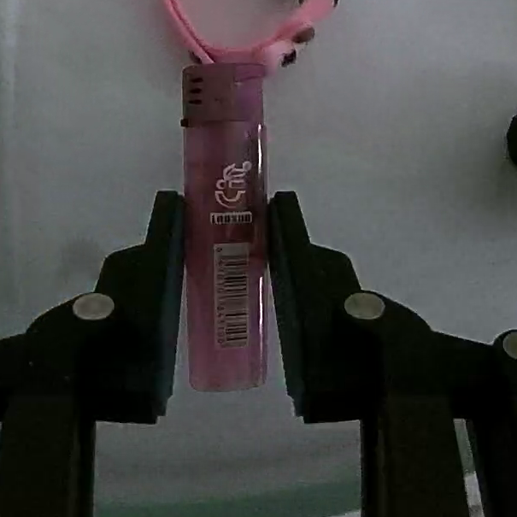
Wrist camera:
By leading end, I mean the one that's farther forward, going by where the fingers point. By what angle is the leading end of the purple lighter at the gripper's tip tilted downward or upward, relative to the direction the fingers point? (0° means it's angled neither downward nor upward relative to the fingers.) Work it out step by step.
Ends: upper 222,63; lower 226,390
Axis, lower to upper (right, down, forward): x=-0.01, y=-0.97, z=-0.26
Fingers: x=-0.08, y=-0.58, z=0.81
Result: 69° upward
